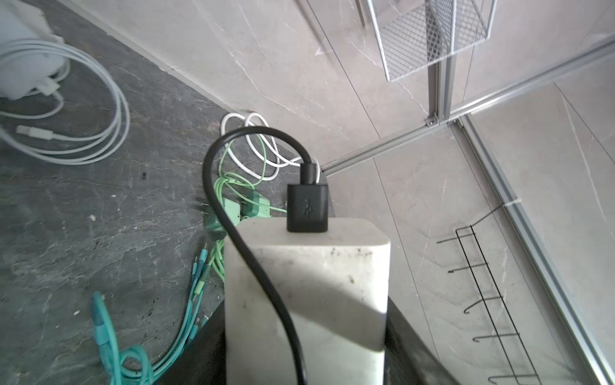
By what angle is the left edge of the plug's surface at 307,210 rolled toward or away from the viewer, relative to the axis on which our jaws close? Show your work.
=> Normal (right, down, forward): [0.04, 0.04, -1.00]
Line between the fingertips: [1.00, 0.00, 0.01]
Result: 2 degrees toward.
